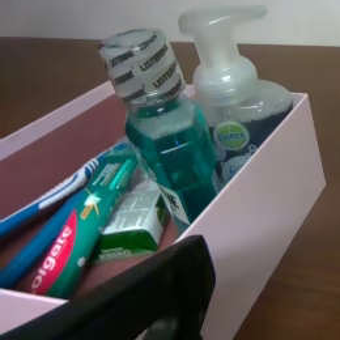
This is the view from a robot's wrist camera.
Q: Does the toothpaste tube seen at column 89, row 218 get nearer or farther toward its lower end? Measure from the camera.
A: nearer
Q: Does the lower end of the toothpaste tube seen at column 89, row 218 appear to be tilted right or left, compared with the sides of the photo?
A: left
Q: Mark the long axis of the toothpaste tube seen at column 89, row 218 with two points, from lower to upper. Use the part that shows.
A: column 44, row 295 and column 127, row 152
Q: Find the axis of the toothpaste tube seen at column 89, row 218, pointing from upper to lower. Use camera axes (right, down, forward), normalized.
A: [-0.34, 0.85, -0.41]
